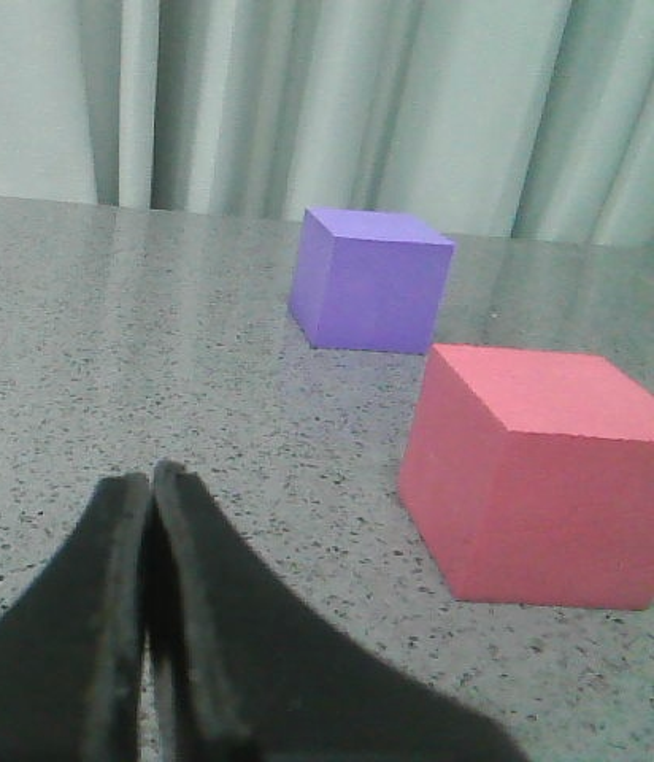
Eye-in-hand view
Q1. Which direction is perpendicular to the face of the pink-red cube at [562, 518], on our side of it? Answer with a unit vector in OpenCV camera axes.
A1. [0.20, 0.44, -0.88]

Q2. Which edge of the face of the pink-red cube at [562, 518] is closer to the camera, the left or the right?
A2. The left edge

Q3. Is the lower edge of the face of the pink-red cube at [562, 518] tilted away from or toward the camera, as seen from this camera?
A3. Away from the camera

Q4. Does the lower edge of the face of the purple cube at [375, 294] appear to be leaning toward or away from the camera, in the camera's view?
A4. Away from the camera

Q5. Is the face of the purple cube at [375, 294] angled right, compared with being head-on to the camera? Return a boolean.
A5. True

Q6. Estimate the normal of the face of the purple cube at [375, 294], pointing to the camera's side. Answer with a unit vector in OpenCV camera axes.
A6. [0.23, 0.46, -0.86]

